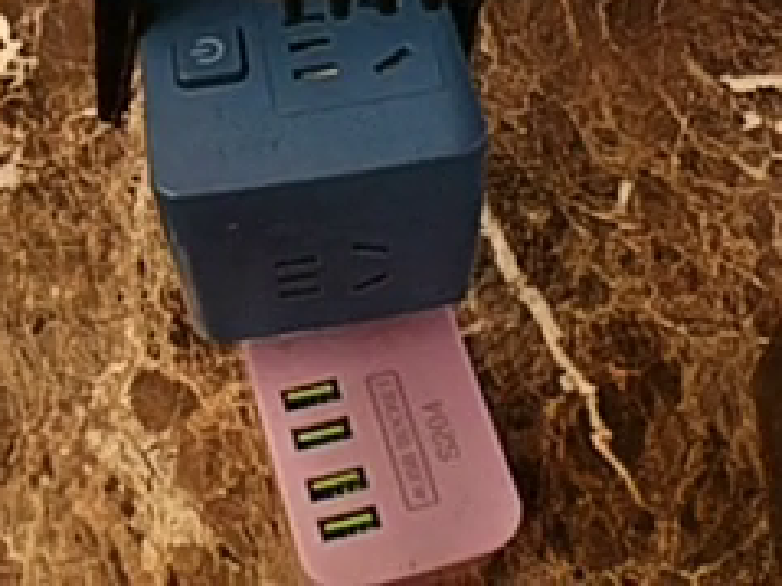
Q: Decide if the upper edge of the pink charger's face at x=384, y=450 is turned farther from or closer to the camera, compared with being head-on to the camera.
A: farther
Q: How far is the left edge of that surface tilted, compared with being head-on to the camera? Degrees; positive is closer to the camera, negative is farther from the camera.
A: 3
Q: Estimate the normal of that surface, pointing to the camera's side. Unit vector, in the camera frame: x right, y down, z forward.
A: [0.06, -0.37, -0.93]
